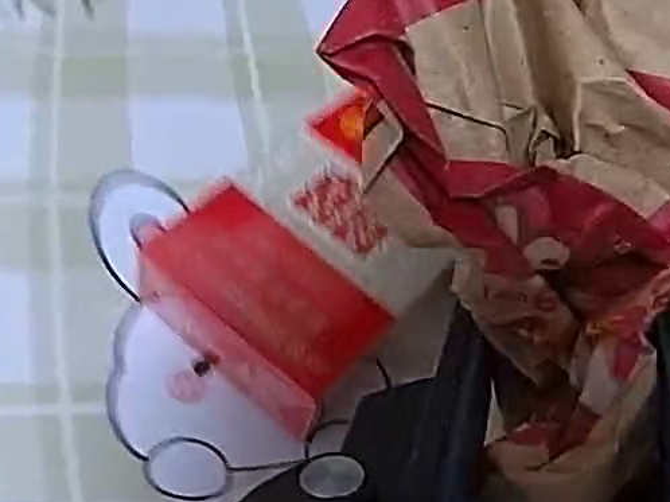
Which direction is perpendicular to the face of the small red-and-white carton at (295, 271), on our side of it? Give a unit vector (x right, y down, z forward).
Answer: x=0.20, y=-0.56, z=-0.80
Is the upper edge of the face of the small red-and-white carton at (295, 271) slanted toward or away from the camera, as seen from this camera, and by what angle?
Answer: 33 degrees away from the camera.
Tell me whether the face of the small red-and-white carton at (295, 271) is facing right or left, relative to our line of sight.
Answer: Right.
